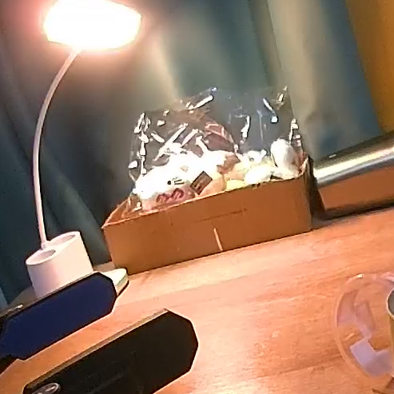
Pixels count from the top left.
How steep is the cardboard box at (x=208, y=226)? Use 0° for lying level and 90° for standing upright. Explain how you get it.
Ends: right (x=312, y=202); left (x=107, y=253)
Axis, left to right (right, down, forward): [0.94, -0.20, -0.29]
Up: [-0.31, -0.93, -0.18]
Result: 3 degrees

